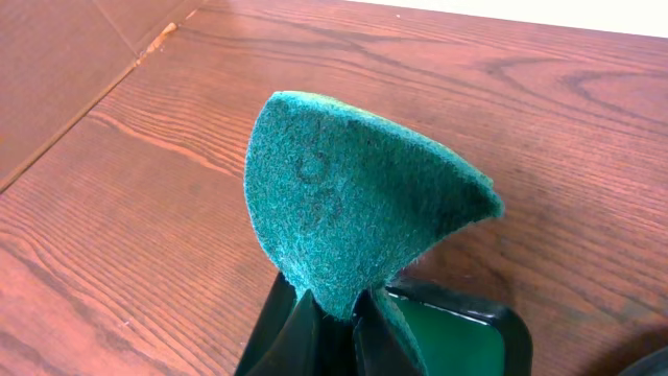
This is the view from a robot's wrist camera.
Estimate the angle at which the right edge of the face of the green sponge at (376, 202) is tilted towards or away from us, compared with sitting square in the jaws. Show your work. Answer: Normal (right, down, forward): x=-0.05, y=-0.02, z=-1.00
Line between the fingertips: x=1.00, y=0.01, z=-0.01
Result: 2° towards
